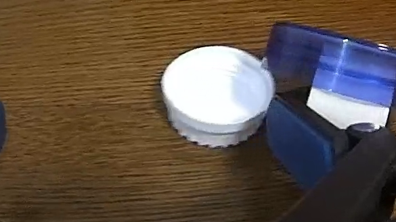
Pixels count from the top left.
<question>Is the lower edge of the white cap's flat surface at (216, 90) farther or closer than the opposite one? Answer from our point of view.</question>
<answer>closer</answer>
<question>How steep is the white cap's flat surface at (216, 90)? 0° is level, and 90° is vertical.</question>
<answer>8 degrees</answer>
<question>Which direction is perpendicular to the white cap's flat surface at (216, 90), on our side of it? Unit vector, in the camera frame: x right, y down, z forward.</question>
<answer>x=-0.01, y=-0.56, z=-0.83</answer>
